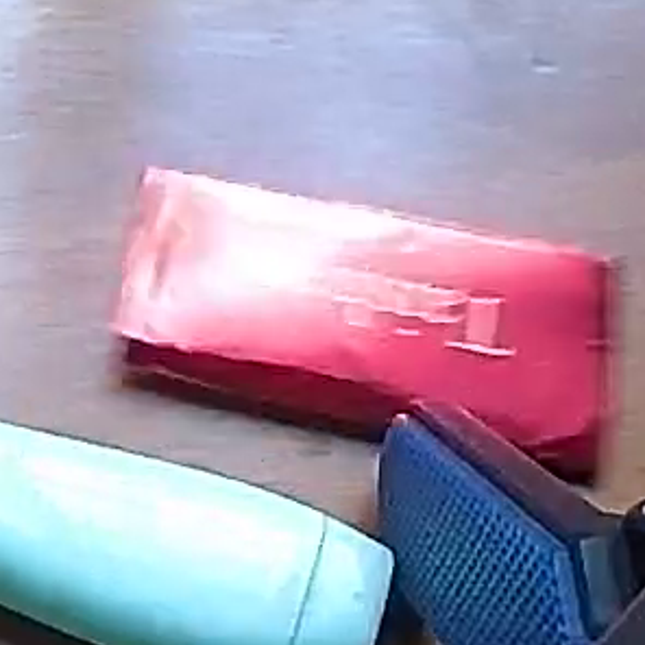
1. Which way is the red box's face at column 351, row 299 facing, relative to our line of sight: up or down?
Up.
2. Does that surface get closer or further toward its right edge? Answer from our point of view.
Further.
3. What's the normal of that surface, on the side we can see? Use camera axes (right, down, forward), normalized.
[0.16, -0.51, -0.84]
